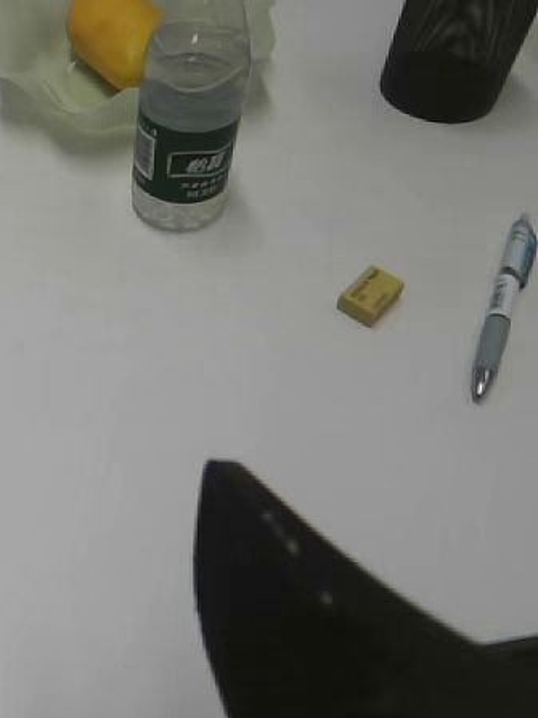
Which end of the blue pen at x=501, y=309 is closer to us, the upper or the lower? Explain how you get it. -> Ends: upper x=529, y=215; lower x=474, y=401
Axis, lower to upper (right, down, forward): (0.34, -0.71, 0.62)
Result: Lower
